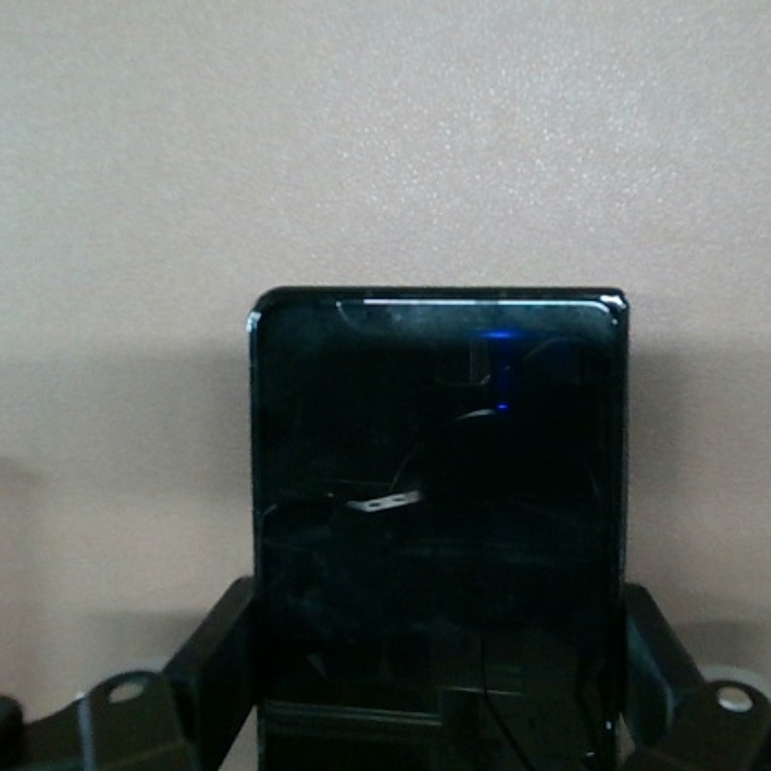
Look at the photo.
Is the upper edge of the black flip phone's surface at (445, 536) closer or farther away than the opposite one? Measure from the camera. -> Closer
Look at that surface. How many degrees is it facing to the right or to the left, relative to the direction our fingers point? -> To the left by 4 deg
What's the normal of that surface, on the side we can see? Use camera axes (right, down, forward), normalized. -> (-0.21, 0.12, -0.97)
